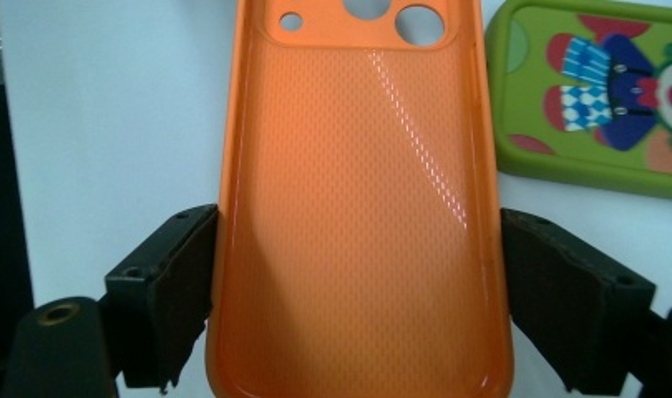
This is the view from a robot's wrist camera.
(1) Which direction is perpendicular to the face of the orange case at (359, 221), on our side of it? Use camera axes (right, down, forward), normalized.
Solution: x=0.06, y=-0.27, z=-0.96
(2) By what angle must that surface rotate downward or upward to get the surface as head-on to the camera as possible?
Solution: Turn it 12 degrees downward
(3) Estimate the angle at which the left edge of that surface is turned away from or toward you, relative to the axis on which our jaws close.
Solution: 1 degree toward me
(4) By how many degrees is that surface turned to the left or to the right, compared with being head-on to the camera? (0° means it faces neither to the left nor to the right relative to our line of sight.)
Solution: 7 degrees to the right
